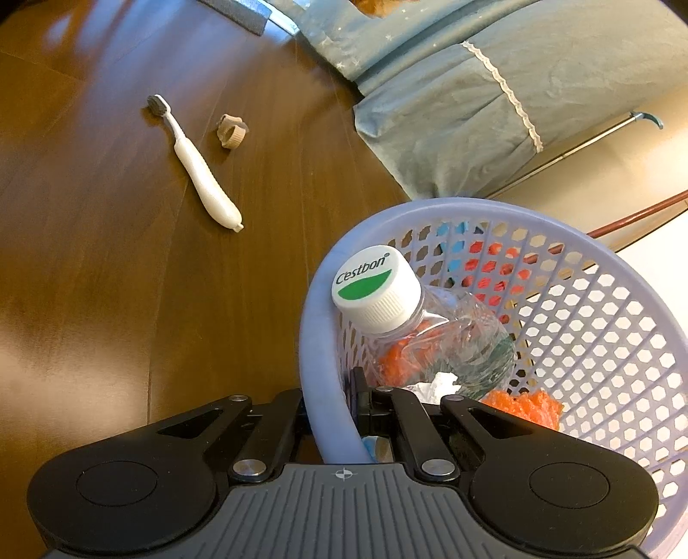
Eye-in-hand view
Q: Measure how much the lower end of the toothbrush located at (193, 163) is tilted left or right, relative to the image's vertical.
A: 30 degrees right
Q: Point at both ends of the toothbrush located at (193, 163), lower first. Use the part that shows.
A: (235, 233) and (155, 92)
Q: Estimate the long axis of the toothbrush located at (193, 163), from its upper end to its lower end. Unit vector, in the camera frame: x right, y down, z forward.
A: [0.54, 0.84, 0.01]
